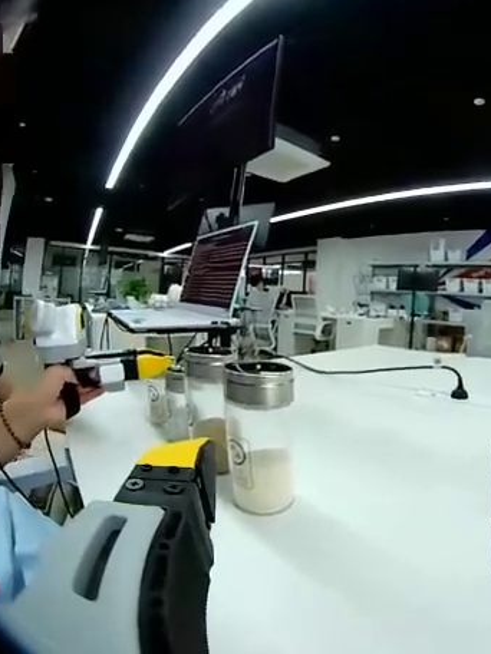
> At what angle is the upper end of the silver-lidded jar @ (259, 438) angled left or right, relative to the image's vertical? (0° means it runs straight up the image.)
left by 1°
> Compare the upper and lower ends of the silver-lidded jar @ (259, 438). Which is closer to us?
upper
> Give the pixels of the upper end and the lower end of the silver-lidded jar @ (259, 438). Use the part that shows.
(260, 361) and (263, 514)
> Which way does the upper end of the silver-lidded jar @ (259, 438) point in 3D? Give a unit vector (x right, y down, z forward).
[0.06, -1.00, -0.08]
